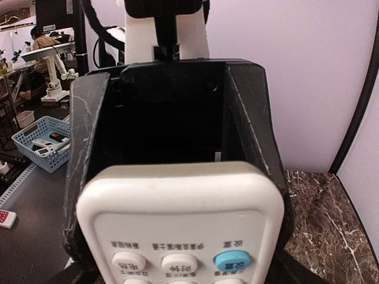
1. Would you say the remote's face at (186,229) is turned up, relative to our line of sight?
Nope.
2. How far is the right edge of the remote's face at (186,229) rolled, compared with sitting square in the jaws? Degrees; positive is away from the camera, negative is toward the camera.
1
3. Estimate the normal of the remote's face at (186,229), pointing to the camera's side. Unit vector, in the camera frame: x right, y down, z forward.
[0.04, 0.30, -0.95]
